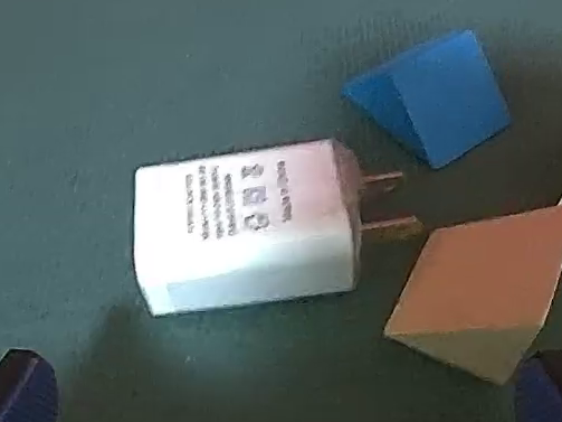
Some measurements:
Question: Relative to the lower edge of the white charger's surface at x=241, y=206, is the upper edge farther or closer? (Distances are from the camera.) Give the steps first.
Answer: Normal (right, down, forward): x=-0.09, y=-0.55, z=-0.83
Result: farther

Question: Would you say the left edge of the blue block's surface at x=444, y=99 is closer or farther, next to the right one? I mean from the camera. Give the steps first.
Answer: Normal (right, down, forward): x=0.36, y=0.07, z=-0.93
Result: closer

